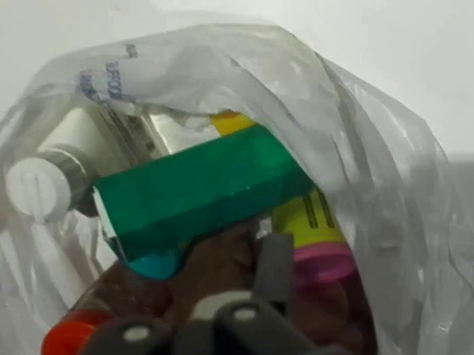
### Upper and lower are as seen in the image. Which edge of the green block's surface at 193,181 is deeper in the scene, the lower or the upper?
Upper

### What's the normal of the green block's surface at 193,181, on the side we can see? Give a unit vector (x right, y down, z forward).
x=0.06, y=-0.43, z=-0.90

